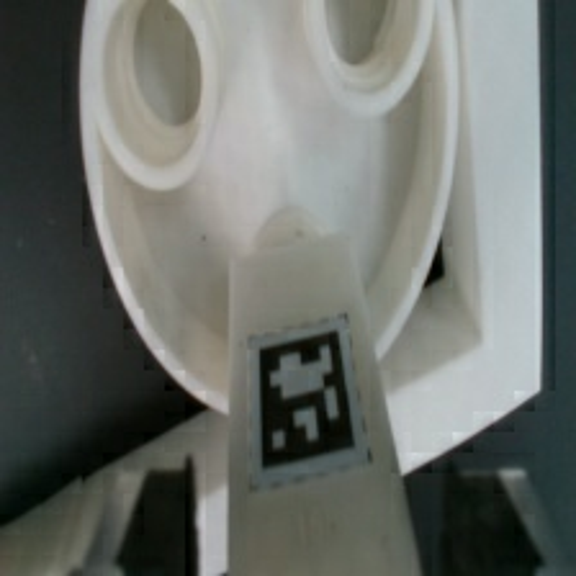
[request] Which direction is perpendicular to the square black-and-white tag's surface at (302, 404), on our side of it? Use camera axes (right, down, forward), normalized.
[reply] [-0.12, -0.75, -0.65]
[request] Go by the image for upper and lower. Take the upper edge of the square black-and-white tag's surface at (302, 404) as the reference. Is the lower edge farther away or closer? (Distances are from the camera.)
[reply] Closer
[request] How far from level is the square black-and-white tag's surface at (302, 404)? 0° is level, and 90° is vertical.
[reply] 74°
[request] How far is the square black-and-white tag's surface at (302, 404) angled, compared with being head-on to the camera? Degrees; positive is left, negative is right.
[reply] 7
